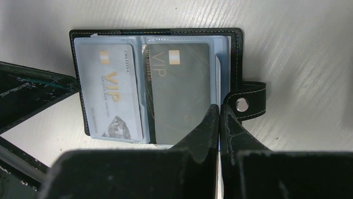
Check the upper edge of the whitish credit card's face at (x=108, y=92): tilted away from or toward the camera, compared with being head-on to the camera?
toward

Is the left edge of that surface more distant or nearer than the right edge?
more distant

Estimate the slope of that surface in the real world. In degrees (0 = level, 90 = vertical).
1 degree

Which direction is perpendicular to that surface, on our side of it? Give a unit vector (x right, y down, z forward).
x=-0.42, y=0.31, z=-0.85

